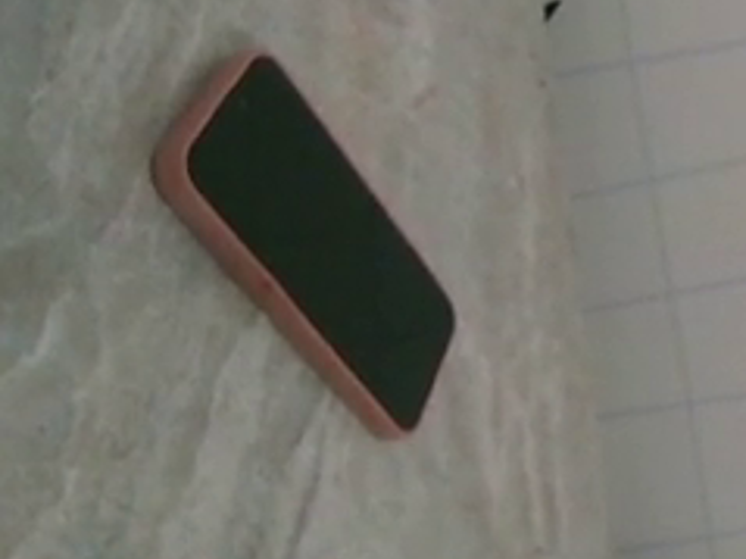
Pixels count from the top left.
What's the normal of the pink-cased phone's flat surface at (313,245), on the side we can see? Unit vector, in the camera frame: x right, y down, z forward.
[0.82, -0.16, -0.56]
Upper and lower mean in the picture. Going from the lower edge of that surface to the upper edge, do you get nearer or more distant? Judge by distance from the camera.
More distant
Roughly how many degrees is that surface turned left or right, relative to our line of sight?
Right by 54 degrees
